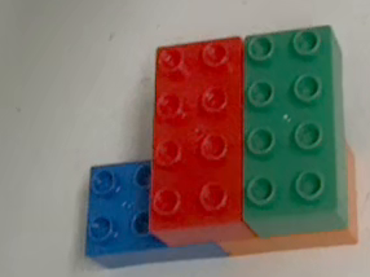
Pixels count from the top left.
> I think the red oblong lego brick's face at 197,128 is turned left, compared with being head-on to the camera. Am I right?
Yep
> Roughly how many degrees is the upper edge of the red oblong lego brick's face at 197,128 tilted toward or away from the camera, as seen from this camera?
Away by 20 degrees
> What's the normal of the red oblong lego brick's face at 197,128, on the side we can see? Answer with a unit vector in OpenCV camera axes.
x=-0.35, y=-0.31, z=-0.89
